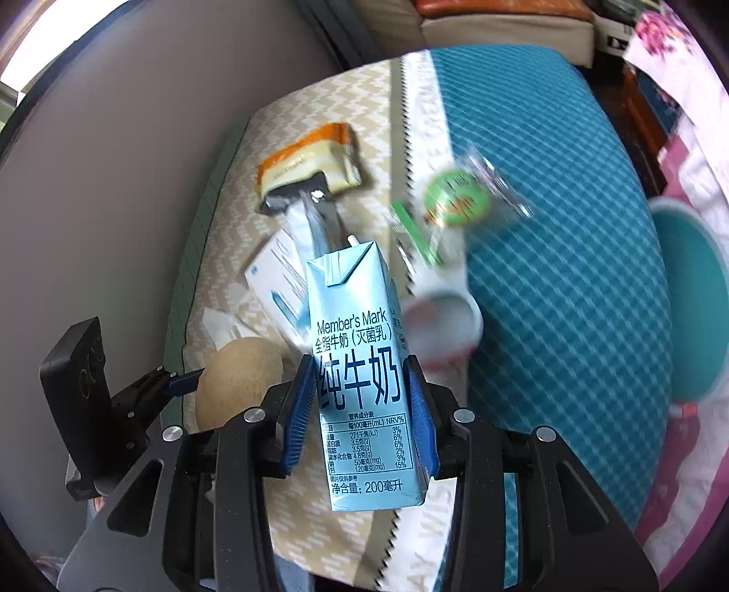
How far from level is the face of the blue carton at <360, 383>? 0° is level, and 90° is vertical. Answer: 11 degrees
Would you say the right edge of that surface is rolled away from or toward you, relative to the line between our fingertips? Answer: Toward
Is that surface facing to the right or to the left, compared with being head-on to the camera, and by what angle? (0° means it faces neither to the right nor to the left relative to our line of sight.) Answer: Left by 16 degrees
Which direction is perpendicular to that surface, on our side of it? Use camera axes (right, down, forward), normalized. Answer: x=-0.26, y=-0.38, z=-0.89
